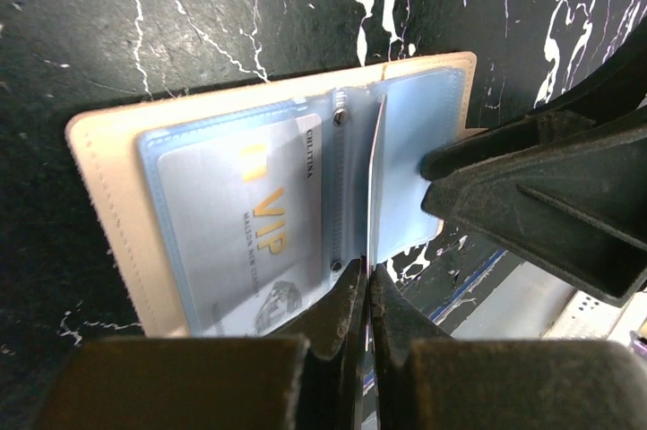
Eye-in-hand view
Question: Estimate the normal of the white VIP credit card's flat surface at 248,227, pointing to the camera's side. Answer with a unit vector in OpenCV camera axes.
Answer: (0.62, 0.43, -0.65)

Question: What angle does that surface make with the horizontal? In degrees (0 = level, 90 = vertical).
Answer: 2°

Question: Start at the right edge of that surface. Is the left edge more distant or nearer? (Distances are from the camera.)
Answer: nearer

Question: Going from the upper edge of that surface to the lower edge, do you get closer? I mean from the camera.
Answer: no

